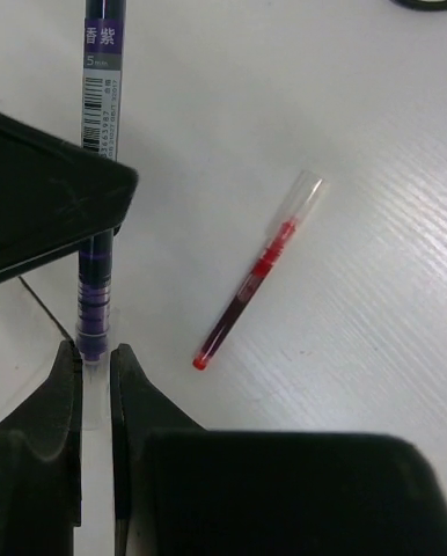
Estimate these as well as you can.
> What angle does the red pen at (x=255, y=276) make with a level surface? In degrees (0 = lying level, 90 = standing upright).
1°
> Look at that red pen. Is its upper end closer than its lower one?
yes
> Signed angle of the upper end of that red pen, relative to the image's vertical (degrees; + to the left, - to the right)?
-32
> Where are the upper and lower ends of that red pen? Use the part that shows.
(x=317, y=176) and (x=197, y=369)
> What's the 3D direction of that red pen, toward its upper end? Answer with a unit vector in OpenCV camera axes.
[0.49, -0.84, -0.23]
